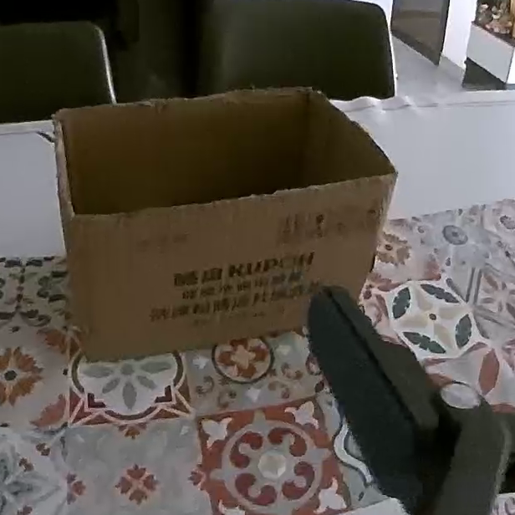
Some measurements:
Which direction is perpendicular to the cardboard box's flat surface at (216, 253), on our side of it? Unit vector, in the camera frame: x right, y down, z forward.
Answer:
(0.32, 0.68, -0.66)
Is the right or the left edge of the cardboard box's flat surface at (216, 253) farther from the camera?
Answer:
right
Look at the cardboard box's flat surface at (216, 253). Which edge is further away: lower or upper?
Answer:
lower
